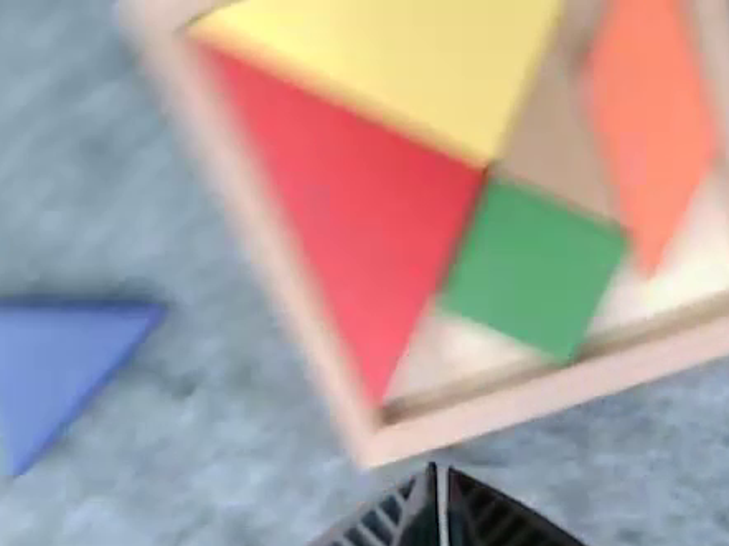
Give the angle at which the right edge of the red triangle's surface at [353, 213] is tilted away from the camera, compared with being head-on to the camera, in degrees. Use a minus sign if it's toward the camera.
-11
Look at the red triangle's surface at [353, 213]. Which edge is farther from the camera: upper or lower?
Lower
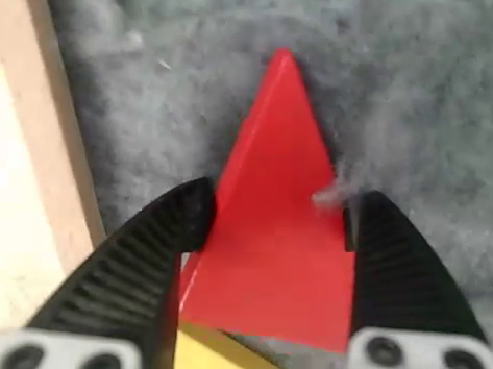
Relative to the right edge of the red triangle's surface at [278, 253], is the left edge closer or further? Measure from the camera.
Closer
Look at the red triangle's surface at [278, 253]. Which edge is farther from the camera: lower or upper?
Lower
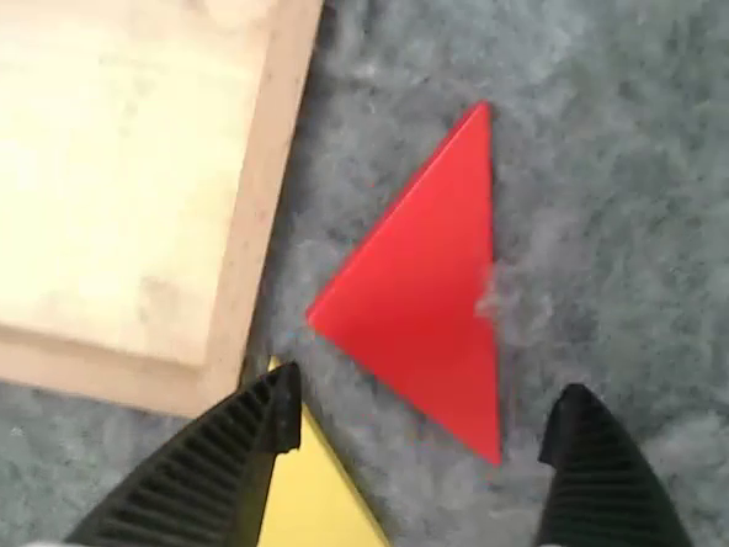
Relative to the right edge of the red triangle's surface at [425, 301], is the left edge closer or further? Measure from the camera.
Closer
